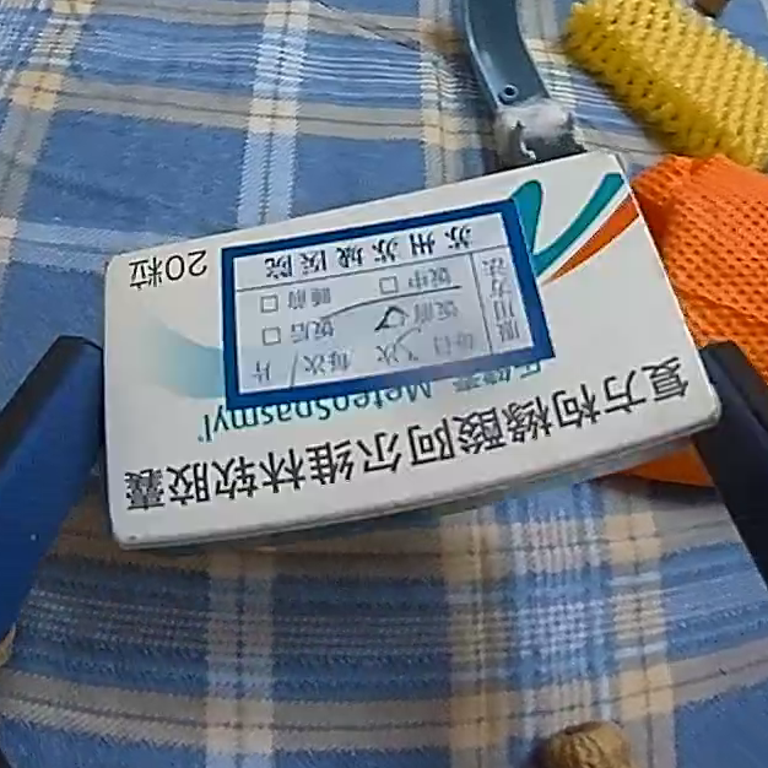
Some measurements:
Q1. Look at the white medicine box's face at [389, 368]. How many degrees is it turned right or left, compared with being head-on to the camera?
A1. Left by 6 degrees.

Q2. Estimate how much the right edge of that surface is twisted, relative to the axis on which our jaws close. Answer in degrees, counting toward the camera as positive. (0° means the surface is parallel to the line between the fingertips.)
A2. 5

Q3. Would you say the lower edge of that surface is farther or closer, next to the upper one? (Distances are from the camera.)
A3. Closer.

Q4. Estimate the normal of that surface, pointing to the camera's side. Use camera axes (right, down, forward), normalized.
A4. x=-0.10, y=-0.32, z=-0.94

